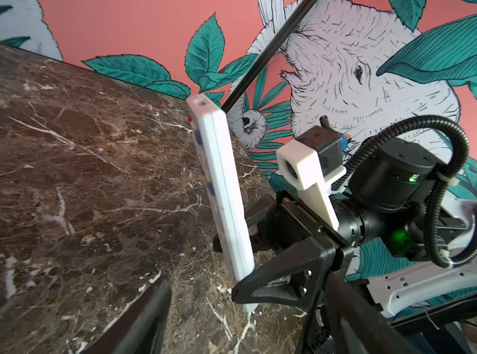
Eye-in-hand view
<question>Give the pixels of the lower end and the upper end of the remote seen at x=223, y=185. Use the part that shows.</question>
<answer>x=243, y=280 and x=203, y=93</answer>
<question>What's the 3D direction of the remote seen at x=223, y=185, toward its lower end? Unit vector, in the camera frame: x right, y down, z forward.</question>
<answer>[0.14, 0.83, 0.54]</answer>
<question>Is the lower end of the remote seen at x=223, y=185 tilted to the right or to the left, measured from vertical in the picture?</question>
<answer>right</answer>
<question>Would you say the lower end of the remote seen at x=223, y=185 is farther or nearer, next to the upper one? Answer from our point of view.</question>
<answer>farther</answer>
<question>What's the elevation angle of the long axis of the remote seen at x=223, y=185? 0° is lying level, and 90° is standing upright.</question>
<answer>41°</answer>
